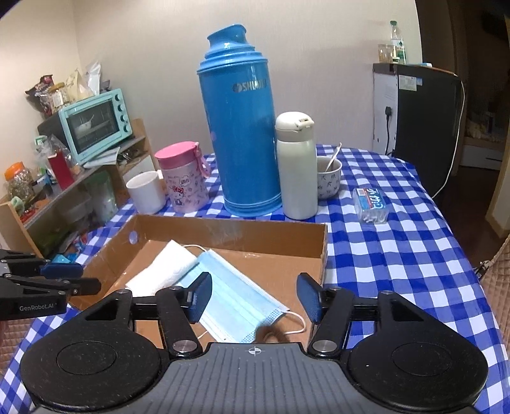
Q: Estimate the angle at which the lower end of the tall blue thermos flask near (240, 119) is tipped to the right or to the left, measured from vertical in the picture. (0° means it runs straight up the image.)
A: 9 deg to the right
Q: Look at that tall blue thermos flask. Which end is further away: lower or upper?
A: the lower end
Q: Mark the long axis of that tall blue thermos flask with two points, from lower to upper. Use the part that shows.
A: (256, 215) and (225, 26)
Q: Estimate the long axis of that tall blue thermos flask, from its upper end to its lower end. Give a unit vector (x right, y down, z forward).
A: (0.14, 0.86, 0.49)
